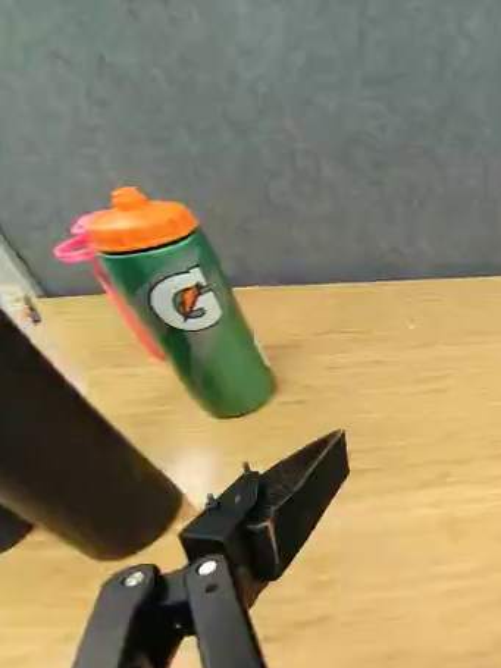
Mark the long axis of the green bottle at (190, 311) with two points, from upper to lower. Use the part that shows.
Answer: (126, 186) and (245, 413)
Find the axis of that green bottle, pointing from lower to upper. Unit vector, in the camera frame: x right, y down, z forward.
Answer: (-0.29, -0.82, -0.49)
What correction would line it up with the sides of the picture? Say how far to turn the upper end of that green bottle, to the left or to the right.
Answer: Turn it right by 28 deg.
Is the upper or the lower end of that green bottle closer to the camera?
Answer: Upper.
